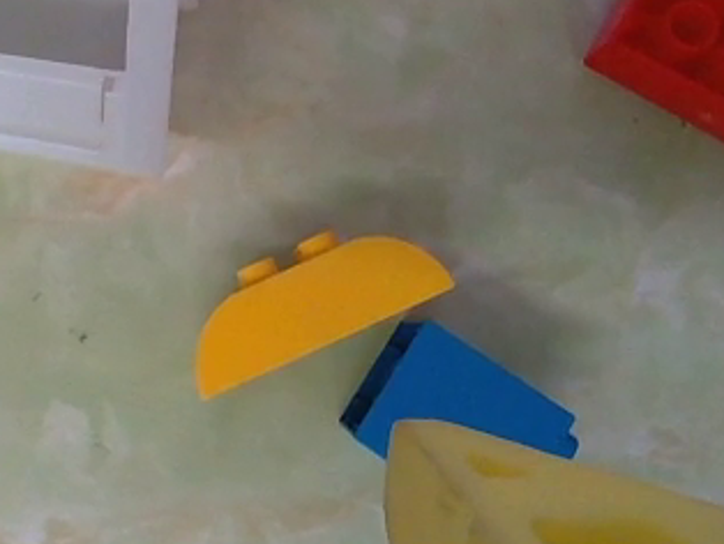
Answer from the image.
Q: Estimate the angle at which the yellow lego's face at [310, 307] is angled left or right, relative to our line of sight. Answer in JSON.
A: {"direction": "right", "degrees": 5}
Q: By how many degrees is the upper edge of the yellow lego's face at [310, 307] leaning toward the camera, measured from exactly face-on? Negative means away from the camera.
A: 0
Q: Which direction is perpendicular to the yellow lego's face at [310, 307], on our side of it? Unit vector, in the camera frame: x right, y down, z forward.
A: [0.14, -0.04, -0.99]
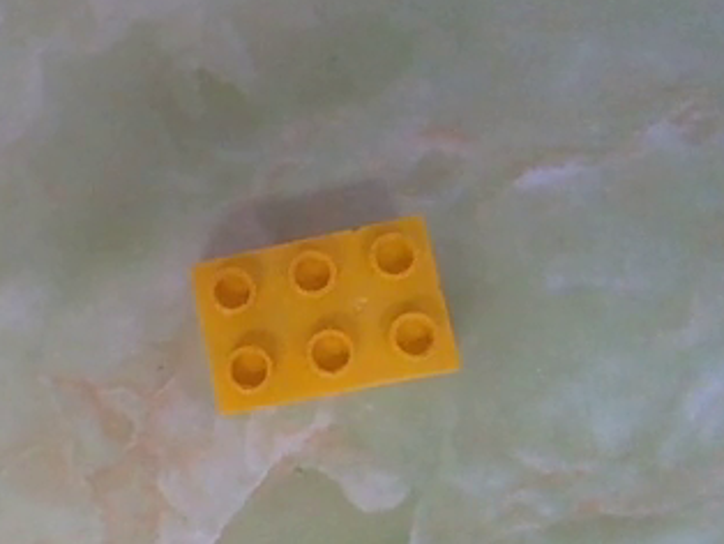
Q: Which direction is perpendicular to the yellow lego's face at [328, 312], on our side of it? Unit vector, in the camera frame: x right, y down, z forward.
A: [0.09, -0.14, -0.99]
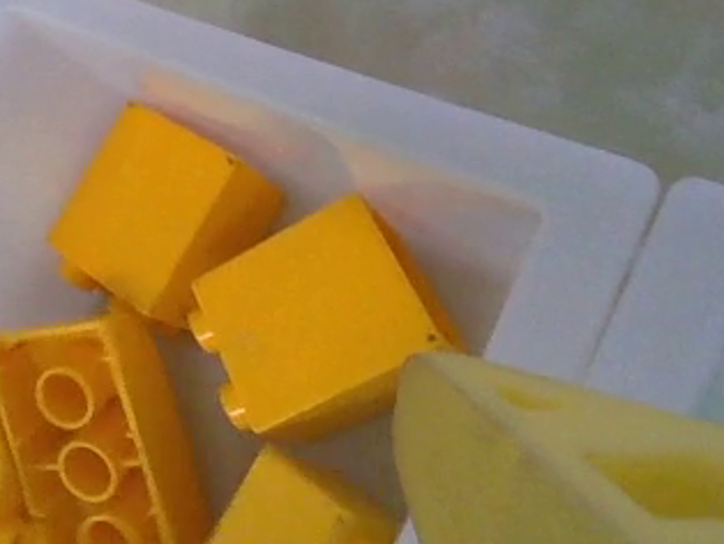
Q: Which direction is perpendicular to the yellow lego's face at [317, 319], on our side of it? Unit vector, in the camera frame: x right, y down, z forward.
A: [-0.25, -0.16, -0.95]
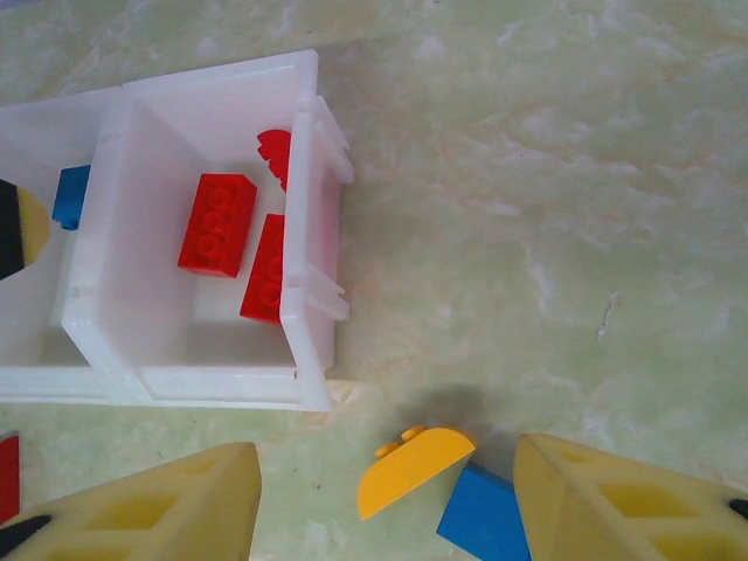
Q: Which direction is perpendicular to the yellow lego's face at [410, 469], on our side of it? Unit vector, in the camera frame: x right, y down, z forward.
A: [-0.25, -0.24, -0.94]
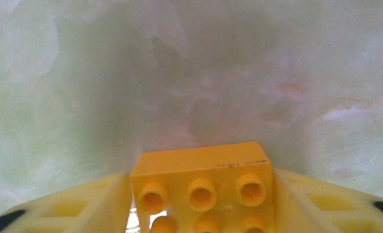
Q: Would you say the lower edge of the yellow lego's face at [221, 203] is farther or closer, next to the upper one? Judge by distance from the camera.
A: farther
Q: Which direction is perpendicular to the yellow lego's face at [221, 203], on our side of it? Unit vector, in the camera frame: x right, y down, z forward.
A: [-0.03, 0.18, -0.98]
